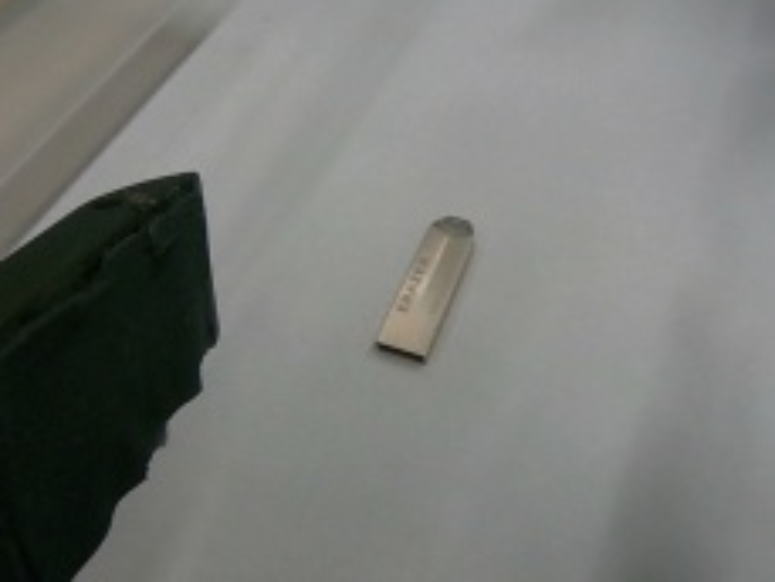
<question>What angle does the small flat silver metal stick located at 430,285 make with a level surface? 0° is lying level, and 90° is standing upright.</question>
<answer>1°</answer>
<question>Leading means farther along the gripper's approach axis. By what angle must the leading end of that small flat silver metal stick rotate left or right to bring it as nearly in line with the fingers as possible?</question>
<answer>turn it left by 20°</answer>
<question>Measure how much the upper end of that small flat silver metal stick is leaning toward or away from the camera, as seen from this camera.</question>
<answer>away from the camera by 30°</answer>
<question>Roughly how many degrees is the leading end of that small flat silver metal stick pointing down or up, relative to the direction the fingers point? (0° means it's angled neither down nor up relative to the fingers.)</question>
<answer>up by 30°</answer>
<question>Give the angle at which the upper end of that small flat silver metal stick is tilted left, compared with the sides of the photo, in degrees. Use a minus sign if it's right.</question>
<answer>-24</answer>
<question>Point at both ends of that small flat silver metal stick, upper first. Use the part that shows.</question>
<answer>461,217 and 399,355</answer>
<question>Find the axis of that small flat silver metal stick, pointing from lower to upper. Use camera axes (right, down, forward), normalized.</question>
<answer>x=0.39, y=-0.80, z=0.46</answer>
